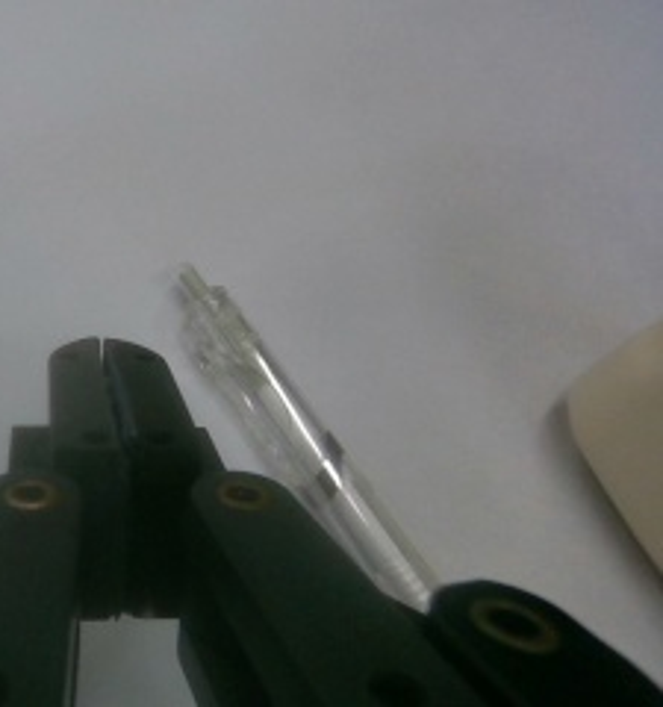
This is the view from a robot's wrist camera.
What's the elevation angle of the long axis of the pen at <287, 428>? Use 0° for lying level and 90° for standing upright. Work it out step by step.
Ends: upper <173, 274>; lower <422, 611>
Axis, lower to upper (right, down, forward): (-0.59, -0.78, 0.22)
Up: (0.46, -0.56, -0.69)
Result: 0°.
